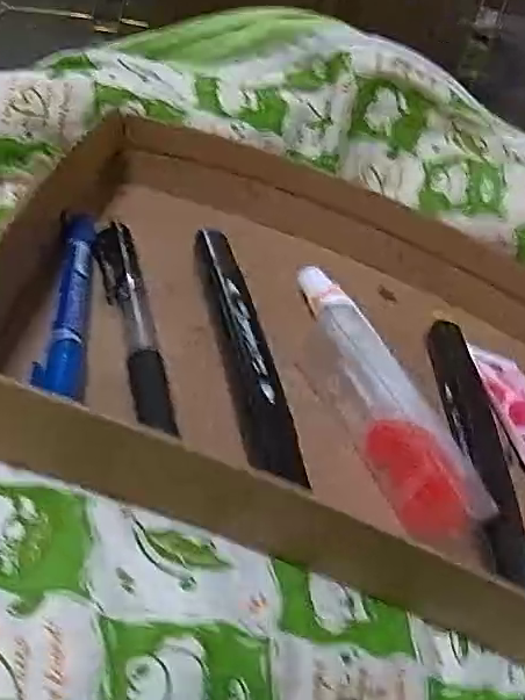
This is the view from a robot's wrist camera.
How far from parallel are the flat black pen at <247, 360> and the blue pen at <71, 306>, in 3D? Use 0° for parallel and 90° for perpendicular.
7°.
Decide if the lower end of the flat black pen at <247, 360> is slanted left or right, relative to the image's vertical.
Right.
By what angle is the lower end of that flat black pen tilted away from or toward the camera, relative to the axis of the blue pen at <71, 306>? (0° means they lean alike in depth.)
Away by 4°.
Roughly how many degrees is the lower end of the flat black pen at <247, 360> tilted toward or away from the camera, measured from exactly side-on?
Toward by 48°.
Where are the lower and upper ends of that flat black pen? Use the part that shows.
<282, 494> and <205, 228>
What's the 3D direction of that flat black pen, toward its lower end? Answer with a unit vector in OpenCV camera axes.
x=0.19, y=0.66, z=-0.73
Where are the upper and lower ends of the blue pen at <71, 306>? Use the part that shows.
<83, 214> and <59, 398>
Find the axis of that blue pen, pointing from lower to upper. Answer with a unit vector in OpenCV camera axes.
x=-0.10, y=-0.62, z=0.78
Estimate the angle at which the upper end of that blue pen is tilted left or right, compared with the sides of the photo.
Right by 7°.
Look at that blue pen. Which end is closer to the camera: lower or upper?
Lower.
